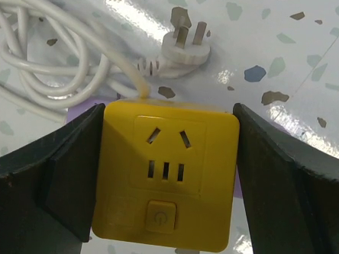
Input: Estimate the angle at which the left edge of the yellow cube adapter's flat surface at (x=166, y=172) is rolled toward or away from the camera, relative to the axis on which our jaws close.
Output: away by 2 degrees
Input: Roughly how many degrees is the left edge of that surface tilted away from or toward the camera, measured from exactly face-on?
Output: away by 3 degrees
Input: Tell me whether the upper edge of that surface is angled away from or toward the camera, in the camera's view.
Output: toward
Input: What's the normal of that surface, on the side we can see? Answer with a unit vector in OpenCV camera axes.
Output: [-0.04, 0.12, -0.99]
